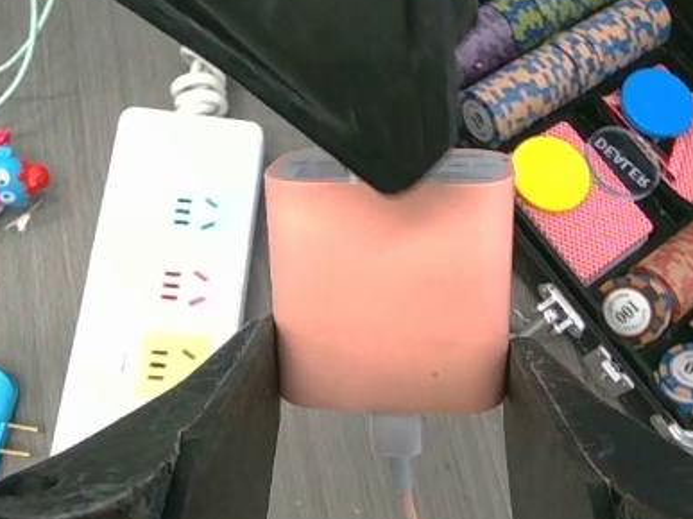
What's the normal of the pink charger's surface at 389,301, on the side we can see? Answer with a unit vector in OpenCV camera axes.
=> (-0.11, 0.33, -0.94)
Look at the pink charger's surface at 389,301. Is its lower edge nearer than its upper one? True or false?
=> false
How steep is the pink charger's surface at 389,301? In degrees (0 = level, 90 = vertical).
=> 42 degrees
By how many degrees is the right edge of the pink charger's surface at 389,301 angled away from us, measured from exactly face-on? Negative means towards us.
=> -3
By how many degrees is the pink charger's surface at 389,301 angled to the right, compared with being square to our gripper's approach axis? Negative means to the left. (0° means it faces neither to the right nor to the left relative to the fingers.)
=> -2
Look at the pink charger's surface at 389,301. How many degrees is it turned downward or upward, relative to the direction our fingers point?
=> up by 31 degrees
